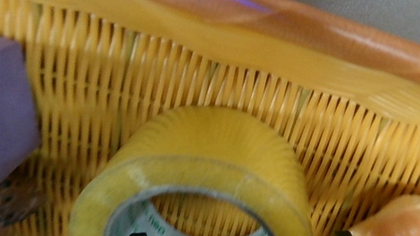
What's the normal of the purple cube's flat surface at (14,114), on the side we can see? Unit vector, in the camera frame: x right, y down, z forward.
(0.95, 0.19, -0.23)
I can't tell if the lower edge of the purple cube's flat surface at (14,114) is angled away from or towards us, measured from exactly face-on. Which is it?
away
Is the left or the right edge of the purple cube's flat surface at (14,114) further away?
right
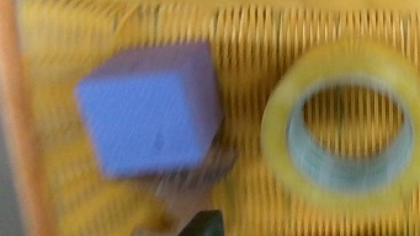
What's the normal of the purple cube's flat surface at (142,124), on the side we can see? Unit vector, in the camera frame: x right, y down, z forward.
(-0.30, 0.38, -0.87)
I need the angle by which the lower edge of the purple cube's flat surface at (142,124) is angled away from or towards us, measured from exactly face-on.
25° away
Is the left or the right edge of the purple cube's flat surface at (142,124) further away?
left
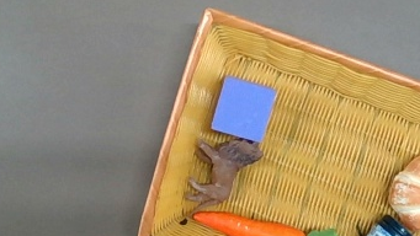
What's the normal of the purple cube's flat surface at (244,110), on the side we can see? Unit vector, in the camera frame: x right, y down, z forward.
(-0.10, 0.03, -0.99)
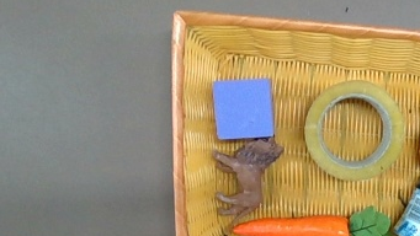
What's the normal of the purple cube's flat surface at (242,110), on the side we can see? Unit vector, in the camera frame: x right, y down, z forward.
(-0.20, 0.18, -0.96)
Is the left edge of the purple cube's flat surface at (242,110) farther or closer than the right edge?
farther
